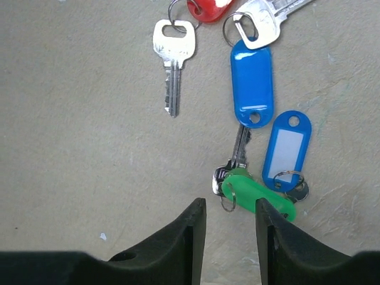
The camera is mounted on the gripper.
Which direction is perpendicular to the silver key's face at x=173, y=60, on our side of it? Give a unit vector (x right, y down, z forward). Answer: (-0.31, 0.20, -0.93)
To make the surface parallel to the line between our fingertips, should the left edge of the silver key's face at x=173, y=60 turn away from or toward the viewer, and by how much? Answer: turn it toward the viewer by 10 degrees
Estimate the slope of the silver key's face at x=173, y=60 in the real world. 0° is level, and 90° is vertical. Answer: 2 degrees
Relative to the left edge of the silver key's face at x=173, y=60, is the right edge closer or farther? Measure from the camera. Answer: closer
